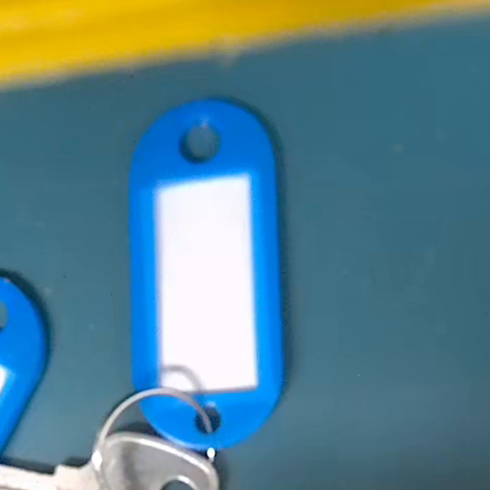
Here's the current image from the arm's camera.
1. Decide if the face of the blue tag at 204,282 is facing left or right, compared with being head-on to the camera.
left
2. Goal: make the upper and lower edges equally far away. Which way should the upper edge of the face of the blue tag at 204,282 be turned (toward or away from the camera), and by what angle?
turn it 17 deg toward the camera
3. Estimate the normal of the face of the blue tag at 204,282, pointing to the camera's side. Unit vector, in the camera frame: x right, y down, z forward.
(-0.08, -0.33, -0.94)
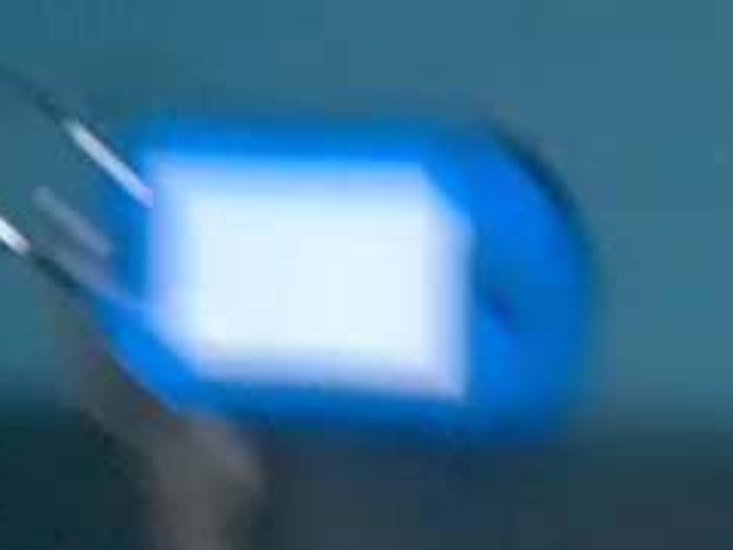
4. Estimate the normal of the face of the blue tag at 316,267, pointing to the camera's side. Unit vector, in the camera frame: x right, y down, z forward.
(-0.71, -0.24, -0.66)
